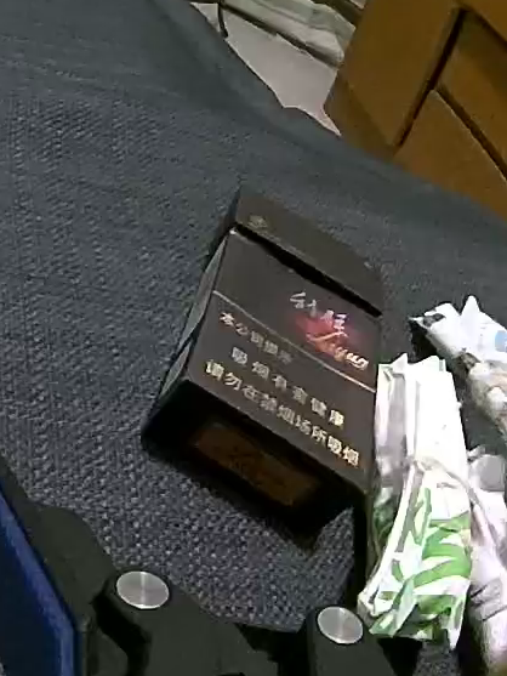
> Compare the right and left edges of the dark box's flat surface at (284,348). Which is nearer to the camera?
Left
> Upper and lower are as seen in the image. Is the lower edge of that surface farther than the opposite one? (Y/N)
N
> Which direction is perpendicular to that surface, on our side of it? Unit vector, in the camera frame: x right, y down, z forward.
[0.48, -0.61, -0.63]
